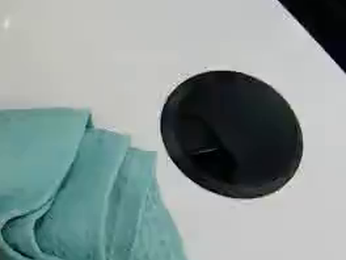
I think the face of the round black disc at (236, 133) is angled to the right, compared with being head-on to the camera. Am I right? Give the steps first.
Normal (right, down, forward): (0.45, -0.31, -0.83)
Result: Yes.
